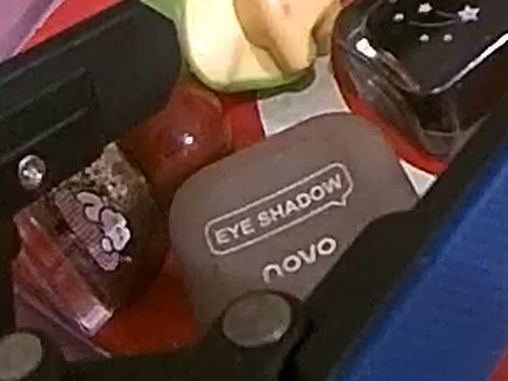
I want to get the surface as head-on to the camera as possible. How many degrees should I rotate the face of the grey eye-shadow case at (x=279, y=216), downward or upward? Turn it downward by 36 degrees
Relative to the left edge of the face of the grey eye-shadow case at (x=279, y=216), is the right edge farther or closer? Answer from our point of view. Closer
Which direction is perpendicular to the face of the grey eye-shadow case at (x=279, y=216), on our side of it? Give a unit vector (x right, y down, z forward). (-0.38, -0.57, -0.72)
